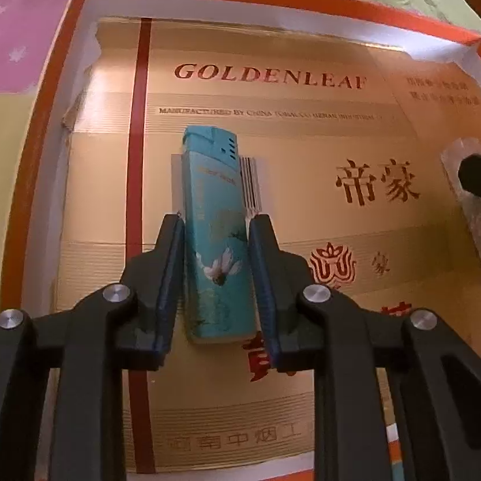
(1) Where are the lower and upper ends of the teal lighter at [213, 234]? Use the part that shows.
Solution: [220, 343] and [207, 124]
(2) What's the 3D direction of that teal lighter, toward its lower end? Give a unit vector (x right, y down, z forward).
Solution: x=0.08, y=0.96, z=-0.26
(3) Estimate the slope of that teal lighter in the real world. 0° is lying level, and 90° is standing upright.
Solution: 4°
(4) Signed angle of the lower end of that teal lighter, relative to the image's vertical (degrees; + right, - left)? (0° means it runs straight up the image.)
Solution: 3
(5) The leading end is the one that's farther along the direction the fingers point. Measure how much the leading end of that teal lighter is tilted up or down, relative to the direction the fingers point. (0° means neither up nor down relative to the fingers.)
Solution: up by 42°
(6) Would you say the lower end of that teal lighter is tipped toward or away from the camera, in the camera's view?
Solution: toward the camera
